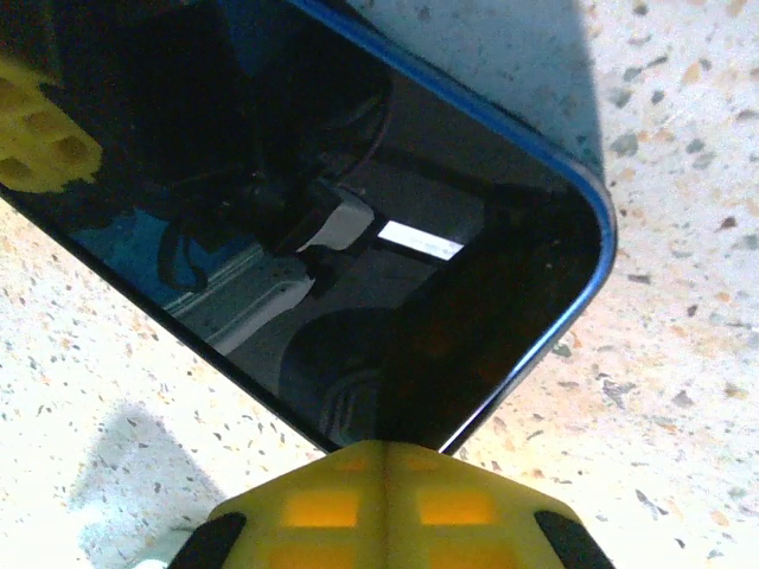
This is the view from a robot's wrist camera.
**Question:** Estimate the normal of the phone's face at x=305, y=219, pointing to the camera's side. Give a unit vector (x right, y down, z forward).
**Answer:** [-0.35, 0.27, -0.90]

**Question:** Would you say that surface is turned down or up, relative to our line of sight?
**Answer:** Down.

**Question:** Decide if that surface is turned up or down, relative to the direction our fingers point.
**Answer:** Up.

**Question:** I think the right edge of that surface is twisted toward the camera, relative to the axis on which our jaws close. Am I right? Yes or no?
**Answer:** Yes.

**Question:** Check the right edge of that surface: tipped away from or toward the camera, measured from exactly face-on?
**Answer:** Toward the camera.

